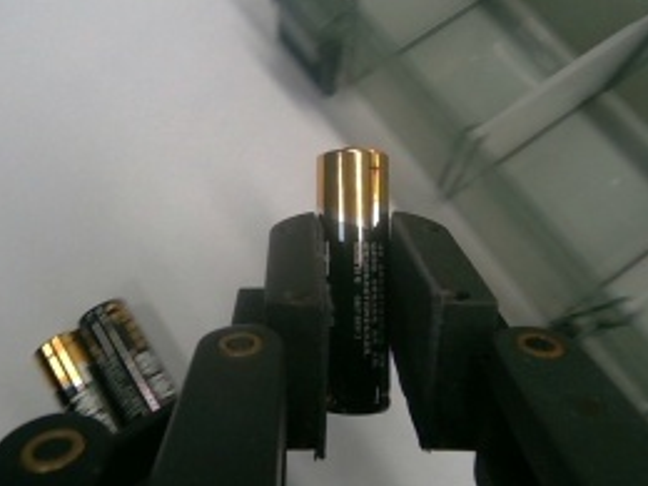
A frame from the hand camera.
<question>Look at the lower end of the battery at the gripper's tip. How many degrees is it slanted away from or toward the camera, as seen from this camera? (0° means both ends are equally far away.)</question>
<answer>Toward by 2 deg.</answer>
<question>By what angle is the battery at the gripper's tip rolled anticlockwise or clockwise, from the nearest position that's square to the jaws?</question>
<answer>0 deg.</answer>
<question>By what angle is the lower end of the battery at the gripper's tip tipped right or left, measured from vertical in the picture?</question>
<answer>0 deg.</answer>
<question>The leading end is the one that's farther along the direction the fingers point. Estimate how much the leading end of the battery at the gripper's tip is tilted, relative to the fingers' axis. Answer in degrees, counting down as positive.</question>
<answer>-66</answer>
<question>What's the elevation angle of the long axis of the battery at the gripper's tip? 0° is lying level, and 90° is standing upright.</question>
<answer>10 deg.</answer>
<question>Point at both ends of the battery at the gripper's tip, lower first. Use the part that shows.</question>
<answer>360,412 and 358,147</answer>
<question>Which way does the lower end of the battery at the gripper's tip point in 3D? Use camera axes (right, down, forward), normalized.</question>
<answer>[0.00, 0.99, -0.10]</answer>
